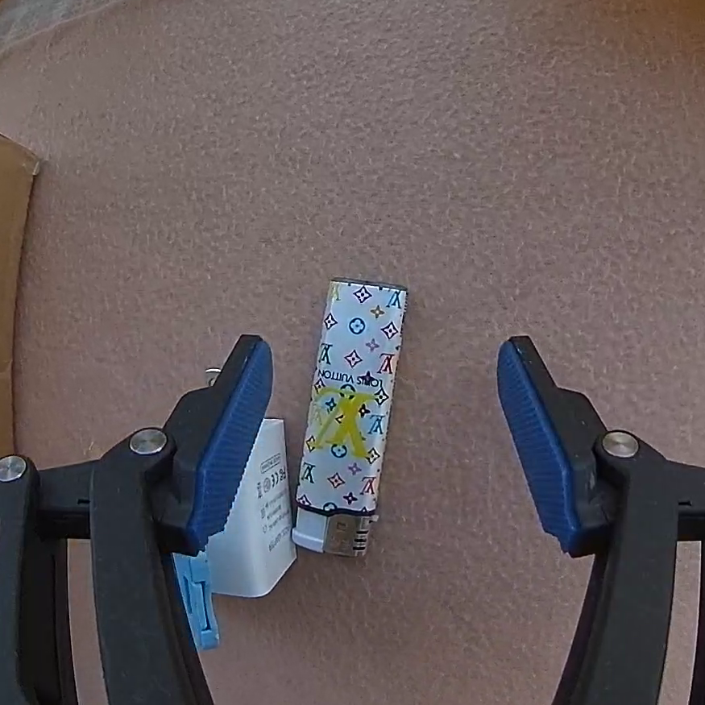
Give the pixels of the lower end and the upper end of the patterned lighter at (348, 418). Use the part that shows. (330, 554) and (367, 281)
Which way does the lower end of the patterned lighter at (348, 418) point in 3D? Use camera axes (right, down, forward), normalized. x=-0.14, y=0.99, z=0.06
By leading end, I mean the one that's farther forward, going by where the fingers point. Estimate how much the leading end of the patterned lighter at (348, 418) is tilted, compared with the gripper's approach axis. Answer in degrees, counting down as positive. -63
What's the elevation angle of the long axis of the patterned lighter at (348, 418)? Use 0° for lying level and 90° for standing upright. 1°
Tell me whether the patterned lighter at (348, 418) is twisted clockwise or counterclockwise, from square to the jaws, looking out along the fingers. Clockwise
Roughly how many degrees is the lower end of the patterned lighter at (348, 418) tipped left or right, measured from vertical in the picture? Left by 8°
